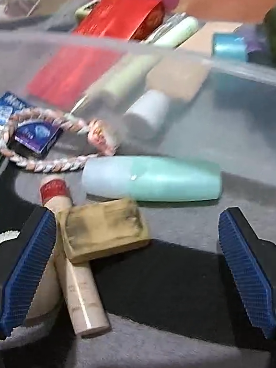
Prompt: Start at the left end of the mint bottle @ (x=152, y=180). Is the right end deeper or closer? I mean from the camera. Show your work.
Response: Ends: right (x=222, y=183); left (x=81, y=175)
Axis, left to right (right, down, forward): (0.98, 0.06, -0.19)
Result: closer

